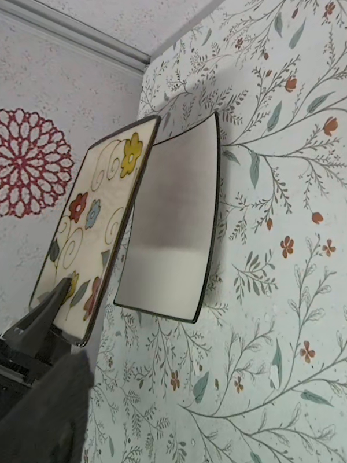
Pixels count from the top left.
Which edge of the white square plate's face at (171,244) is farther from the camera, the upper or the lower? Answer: Upper.
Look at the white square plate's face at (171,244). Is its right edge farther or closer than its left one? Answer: Closer.
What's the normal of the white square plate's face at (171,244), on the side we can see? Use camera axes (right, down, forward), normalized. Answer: x=-0.83, y=-0.16, z=-0.53
